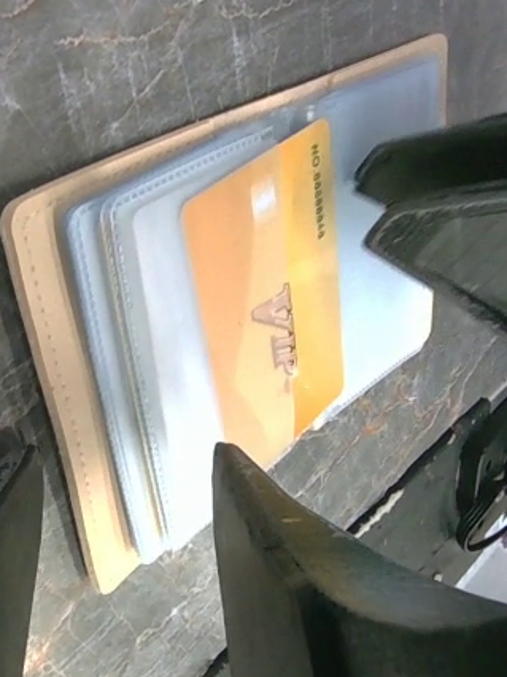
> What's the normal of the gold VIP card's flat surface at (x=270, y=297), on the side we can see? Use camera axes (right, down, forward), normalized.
[0.78, 0.21, -0.58]
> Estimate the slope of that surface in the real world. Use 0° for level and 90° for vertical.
4°.
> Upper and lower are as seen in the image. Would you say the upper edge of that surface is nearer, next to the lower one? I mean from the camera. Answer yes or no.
Yes.
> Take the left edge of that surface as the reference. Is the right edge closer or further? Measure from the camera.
Further.
